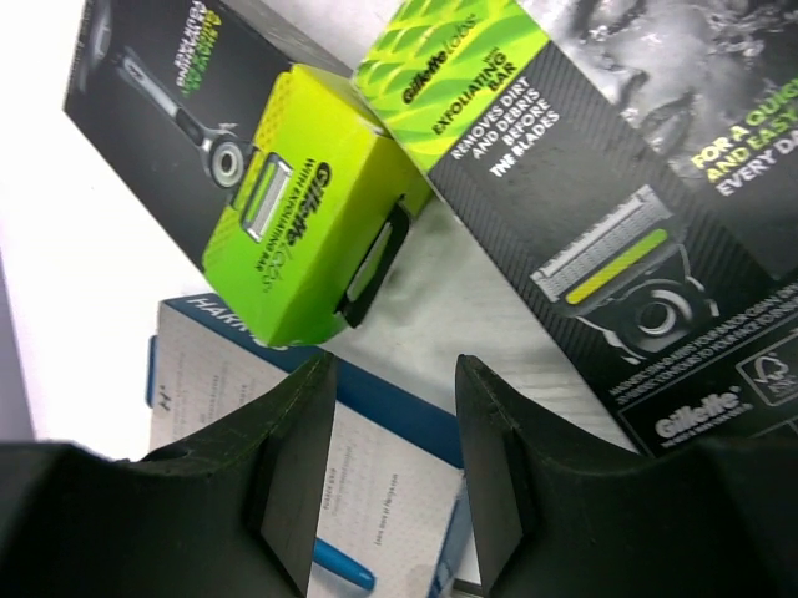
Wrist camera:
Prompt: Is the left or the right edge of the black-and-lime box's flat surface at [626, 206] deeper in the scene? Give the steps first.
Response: Normal (right, down, forward): x=-0.54, y=0.13, z=-0.83
Result: left

